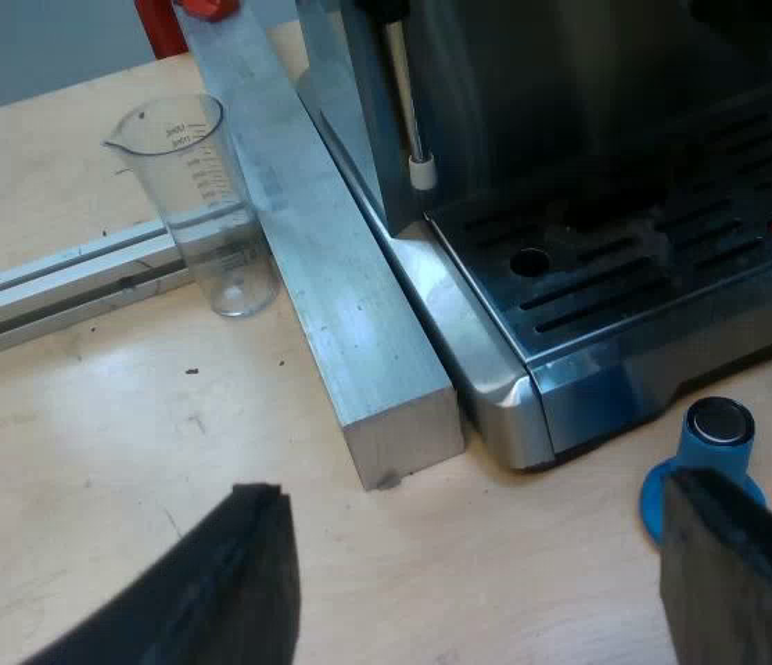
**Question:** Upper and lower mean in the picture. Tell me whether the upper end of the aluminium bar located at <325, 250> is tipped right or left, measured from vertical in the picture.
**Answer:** left

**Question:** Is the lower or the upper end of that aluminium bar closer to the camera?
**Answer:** the lower end

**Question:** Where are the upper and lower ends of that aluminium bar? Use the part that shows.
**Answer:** <211, 4> and <427, 468>

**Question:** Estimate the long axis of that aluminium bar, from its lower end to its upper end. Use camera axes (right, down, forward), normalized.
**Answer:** (-0.32, -0.66, 0.68)

